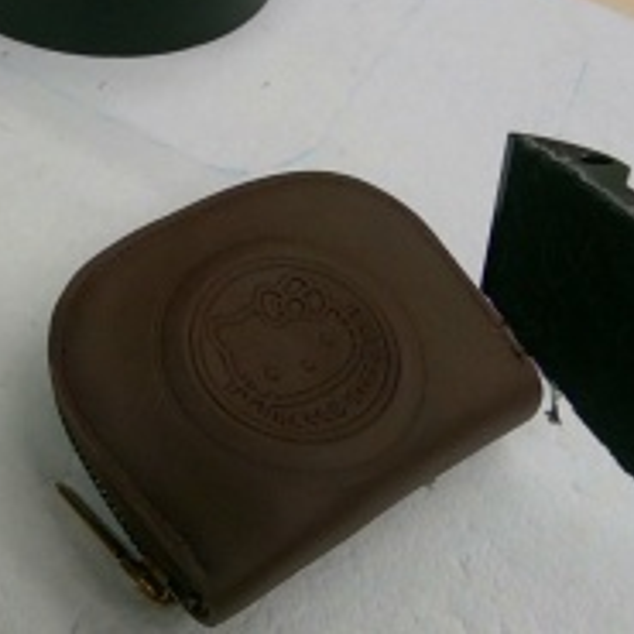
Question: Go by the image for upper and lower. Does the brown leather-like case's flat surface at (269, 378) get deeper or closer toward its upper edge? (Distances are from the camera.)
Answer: deeper

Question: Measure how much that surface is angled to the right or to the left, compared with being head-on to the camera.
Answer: to the right by 12 deg

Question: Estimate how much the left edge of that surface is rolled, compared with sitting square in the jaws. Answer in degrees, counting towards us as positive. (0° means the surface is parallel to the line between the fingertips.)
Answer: 4

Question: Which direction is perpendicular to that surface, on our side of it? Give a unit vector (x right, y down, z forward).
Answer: [0.24, -0.51, -0.83]

